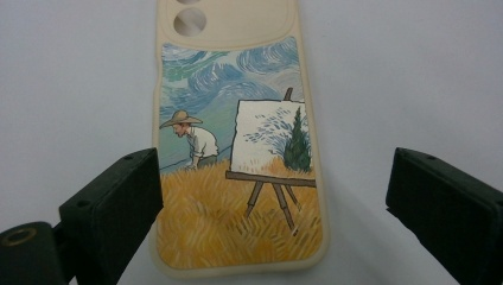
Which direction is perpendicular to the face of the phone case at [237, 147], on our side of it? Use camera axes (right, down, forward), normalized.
(0.00, -0.29, -0.96)
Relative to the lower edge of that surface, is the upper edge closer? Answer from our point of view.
no
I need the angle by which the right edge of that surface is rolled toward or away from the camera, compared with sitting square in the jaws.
0°
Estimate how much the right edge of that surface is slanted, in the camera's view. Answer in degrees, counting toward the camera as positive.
3
